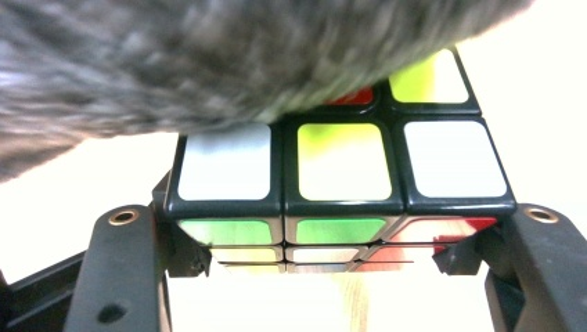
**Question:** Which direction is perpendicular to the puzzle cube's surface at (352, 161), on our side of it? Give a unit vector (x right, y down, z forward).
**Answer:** x=-0.01, y=-0.48, z=-0.88

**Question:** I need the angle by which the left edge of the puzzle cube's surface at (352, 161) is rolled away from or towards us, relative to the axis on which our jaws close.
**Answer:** 0°

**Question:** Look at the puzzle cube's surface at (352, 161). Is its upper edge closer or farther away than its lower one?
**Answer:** farther away

